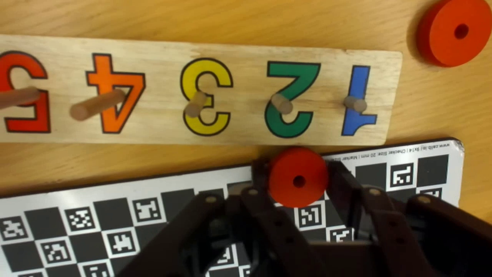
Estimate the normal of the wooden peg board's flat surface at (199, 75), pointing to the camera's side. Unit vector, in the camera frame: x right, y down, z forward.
[0.08, 0.34, -0.94]
